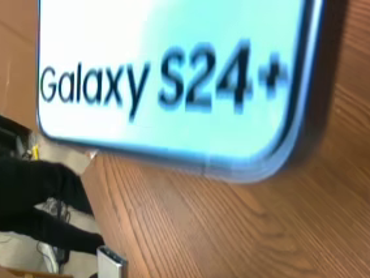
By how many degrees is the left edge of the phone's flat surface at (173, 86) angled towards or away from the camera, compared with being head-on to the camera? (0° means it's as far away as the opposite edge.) 45° away from the camera
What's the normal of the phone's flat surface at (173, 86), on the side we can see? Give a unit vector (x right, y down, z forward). [-0.68, -0.06, -0.73]
